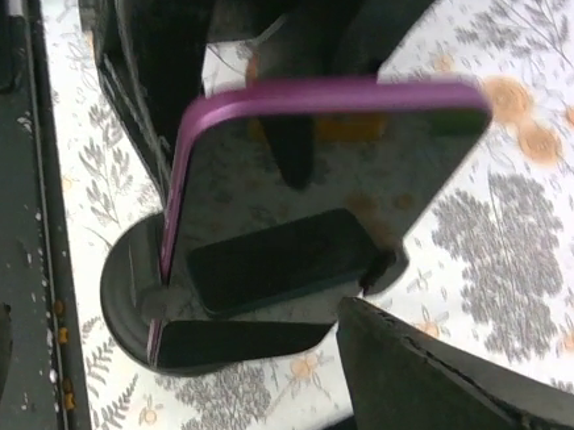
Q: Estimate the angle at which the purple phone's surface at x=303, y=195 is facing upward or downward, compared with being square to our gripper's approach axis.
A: 7 degrees down
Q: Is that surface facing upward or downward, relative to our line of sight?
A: Down
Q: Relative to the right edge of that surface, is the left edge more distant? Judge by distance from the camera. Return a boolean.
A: False
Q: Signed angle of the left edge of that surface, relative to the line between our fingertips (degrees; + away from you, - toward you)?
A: -9
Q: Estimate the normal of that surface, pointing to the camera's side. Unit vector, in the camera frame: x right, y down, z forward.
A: [0.26, 0.81, -0.53]
